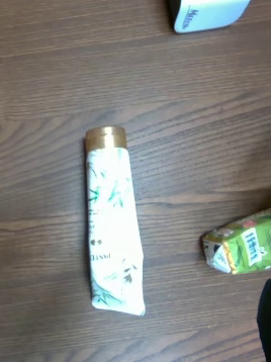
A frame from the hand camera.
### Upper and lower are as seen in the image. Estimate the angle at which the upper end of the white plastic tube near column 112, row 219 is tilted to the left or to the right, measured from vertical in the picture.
left by 6 degrees

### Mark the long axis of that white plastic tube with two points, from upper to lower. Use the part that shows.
column 103, row 127 and column 122, row 316

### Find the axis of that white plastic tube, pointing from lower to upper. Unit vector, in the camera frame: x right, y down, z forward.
(-0.11, -0.98, 0.14)

